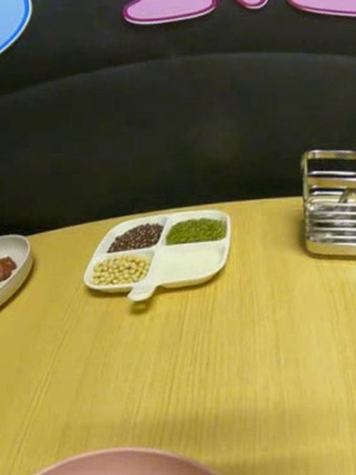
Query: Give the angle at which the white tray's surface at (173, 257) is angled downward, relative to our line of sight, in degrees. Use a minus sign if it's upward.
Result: -57
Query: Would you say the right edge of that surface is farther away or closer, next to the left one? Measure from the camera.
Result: Closer
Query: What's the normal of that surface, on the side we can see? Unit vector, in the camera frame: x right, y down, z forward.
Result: [-0.22, -0.85, -0.48]
